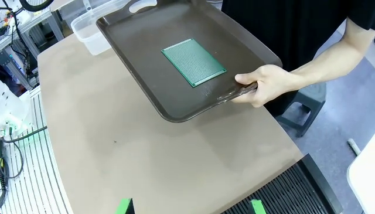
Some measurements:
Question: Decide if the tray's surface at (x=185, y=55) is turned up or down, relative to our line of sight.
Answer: up

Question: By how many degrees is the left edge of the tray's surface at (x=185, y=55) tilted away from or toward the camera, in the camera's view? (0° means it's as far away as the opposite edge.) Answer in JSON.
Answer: {"direction": "toward", "degrees": 3}

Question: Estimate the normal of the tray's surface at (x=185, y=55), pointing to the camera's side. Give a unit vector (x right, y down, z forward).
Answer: (0.04, -0.54, -0.84)

